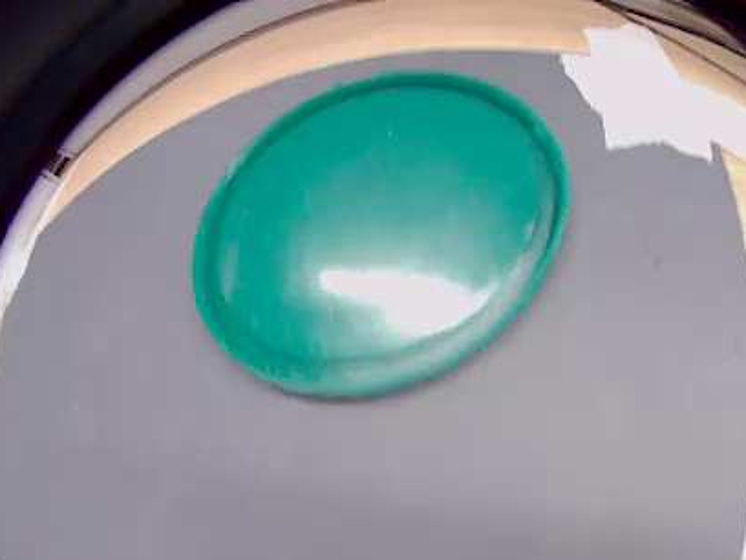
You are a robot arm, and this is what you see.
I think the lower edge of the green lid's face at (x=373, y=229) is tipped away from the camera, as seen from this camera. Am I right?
No.
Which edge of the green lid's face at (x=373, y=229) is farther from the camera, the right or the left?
Left.
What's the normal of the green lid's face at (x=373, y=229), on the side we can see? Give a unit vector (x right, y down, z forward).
x=-0.28, y=-0.33, z=-0.90
